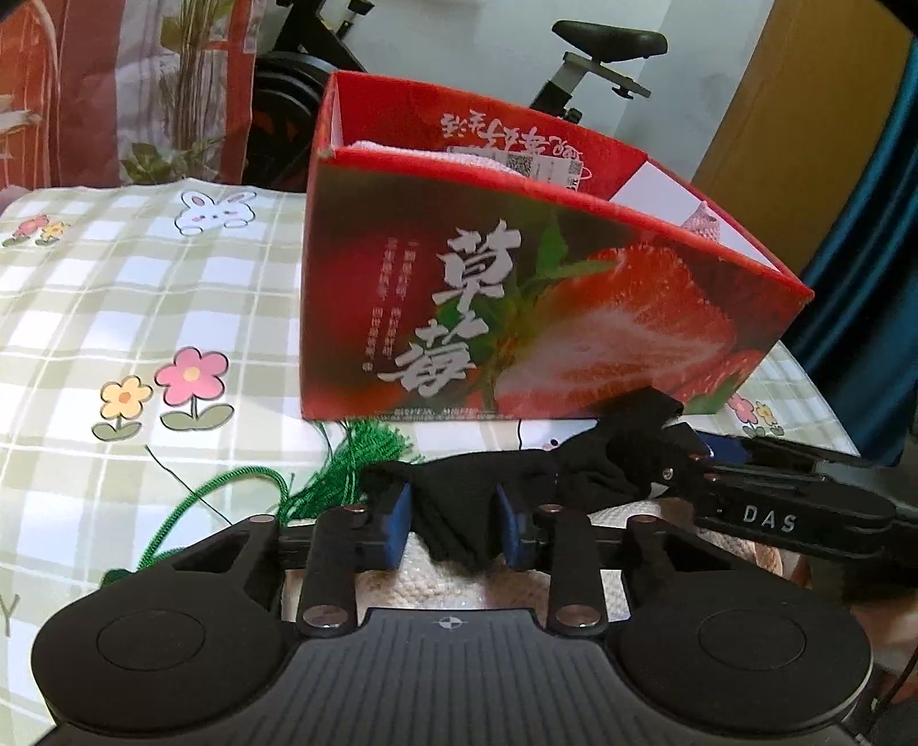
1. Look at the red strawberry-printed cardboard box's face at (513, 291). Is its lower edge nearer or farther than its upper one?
Farther
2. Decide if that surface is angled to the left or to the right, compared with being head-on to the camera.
Right
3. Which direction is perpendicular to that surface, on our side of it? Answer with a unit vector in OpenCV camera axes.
[0.22, 0.72, -0.66]
